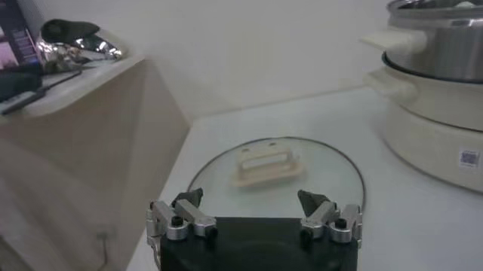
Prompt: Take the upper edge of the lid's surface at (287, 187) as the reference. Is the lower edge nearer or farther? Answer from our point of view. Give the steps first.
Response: Normal (right, down, forward): [-0.21, -0.84, -0.51]
Result: Nearer.

